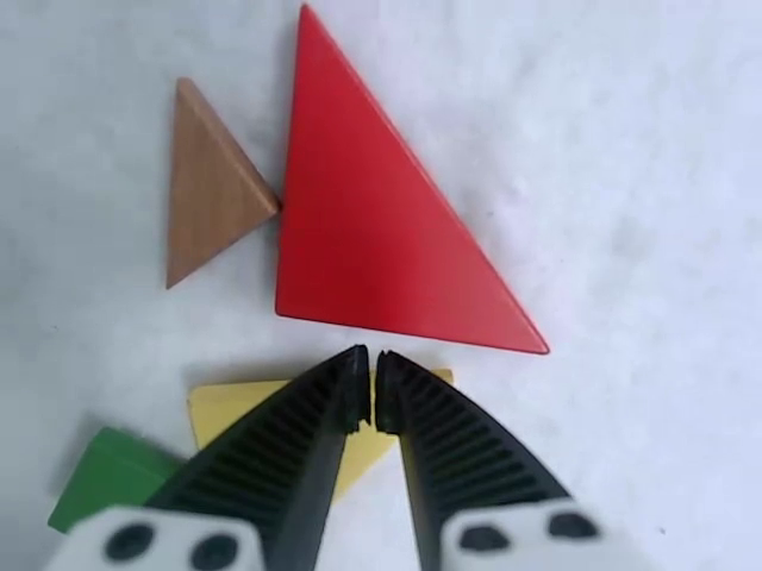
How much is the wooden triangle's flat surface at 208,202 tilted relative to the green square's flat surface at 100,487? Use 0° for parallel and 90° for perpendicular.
7°
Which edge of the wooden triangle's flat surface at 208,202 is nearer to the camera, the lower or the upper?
The upper edge
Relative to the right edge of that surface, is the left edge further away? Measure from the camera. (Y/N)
Y
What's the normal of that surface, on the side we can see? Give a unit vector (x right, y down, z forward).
[-0.12, 0.32, -0.94]
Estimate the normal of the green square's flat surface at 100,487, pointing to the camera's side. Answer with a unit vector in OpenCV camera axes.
[0.00, 0.32, -0.95]
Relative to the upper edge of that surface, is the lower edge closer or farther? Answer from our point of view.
Farther
